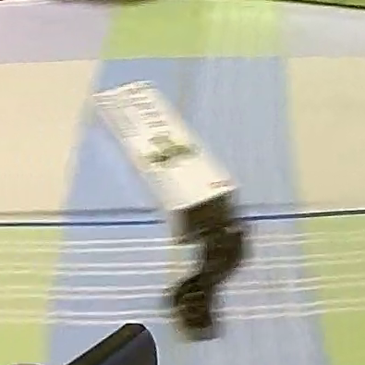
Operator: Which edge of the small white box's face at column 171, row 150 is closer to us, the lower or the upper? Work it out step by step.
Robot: Normal (right, down, forward): x=-0.05, y=-0.72, z=-0.69
Result: the lower edge
